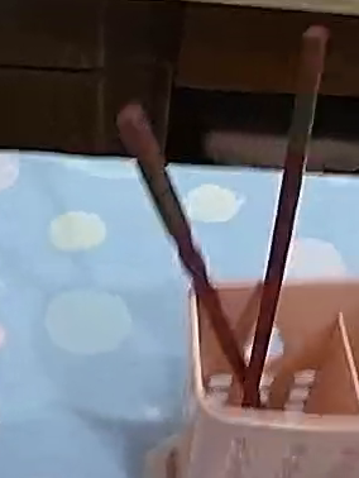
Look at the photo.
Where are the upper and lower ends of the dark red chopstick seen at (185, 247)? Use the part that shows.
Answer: (126, 105) and (246, 387)
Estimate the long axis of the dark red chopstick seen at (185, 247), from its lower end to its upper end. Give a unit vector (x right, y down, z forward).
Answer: x=-0.30, y=-0.72, z=-0.63
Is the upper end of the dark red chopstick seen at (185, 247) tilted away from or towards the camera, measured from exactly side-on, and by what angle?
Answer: Towards by 41 deg
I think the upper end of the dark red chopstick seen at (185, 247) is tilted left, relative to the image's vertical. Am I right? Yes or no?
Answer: Yes
